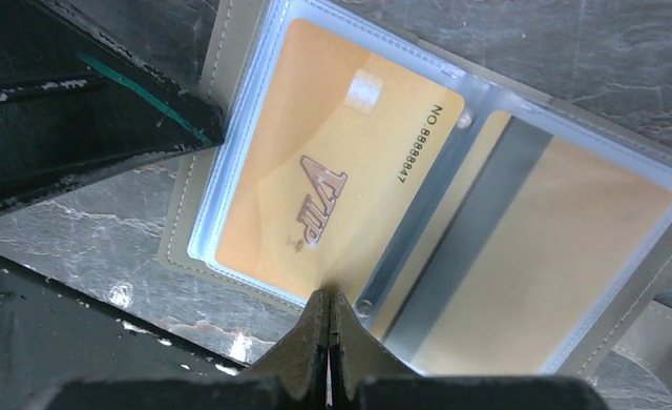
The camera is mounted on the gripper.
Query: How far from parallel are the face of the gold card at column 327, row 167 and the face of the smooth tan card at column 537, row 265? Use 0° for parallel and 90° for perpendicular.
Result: 2 degrees
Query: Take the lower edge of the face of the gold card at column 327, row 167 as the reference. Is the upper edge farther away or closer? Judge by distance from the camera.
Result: closer
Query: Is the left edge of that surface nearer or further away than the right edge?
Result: further away
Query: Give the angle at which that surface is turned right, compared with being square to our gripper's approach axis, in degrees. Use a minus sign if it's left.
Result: -12
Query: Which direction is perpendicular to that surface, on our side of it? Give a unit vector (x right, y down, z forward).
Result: (-0.17, 0.26, -0.95)
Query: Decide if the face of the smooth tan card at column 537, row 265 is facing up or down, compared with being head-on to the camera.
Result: down
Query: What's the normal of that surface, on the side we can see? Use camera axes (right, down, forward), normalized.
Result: (-0.16, 0.23, -0.96)
